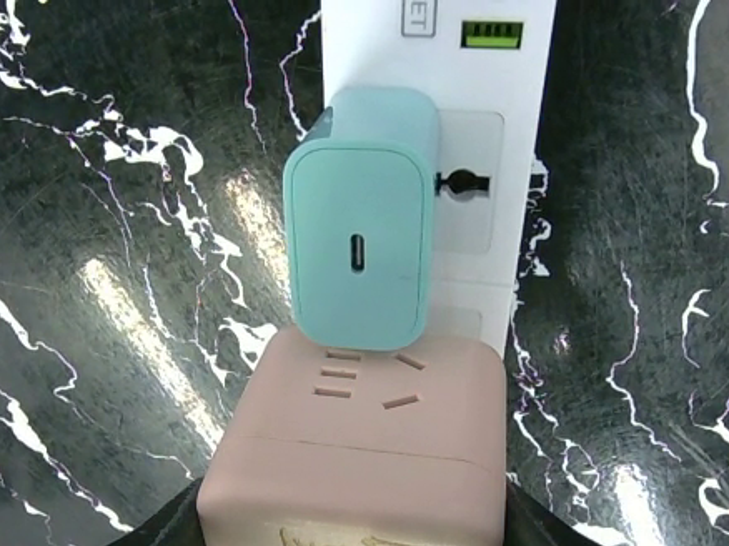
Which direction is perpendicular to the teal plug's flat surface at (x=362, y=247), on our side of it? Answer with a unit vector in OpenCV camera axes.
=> [-0.14, 0.43, -0.89]
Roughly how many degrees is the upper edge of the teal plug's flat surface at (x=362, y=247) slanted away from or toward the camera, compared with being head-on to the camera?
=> toward by 23 degrees
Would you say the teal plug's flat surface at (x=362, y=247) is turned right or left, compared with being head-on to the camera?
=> left
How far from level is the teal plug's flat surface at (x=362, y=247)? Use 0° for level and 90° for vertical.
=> 1 degree
